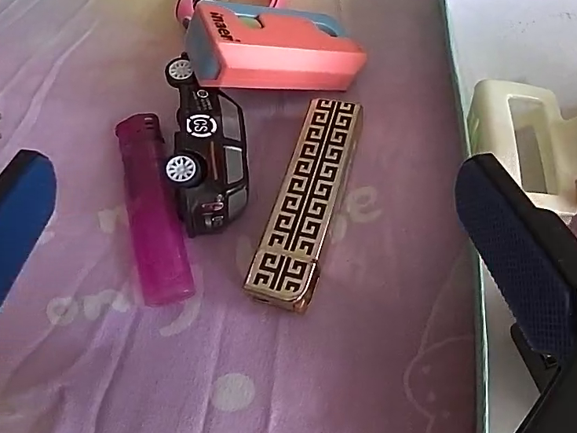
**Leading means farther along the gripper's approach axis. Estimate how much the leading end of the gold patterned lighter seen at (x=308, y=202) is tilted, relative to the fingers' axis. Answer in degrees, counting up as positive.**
31

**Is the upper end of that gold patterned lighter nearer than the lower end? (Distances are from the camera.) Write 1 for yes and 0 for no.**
0

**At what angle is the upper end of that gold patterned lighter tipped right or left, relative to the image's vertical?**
17 degrees right

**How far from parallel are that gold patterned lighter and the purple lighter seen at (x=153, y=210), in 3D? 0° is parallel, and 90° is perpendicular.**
33 degrees

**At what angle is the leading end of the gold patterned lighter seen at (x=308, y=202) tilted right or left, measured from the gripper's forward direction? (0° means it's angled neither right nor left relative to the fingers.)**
21 degrees right

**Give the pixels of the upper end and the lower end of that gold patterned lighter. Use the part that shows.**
(x=337, y=98) and (x=275, y=305)

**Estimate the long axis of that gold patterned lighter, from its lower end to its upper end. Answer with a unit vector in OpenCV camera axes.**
(0.28, -0.90, 0.35)

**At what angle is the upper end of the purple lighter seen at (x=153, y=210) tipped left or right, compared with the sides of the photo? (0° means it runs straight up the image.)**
10 degrees left

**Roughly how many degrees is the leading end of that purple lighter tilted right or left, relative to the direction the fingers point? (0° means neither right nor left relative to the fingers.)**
17 degrees left

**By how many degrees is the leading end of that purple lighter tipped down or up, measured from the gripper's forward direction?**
29 degrees up

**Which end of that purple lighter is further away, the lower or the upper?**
The upper end

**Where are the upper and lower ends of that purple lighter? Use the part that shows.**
(x=138, y=113) and (x=172, y=305)

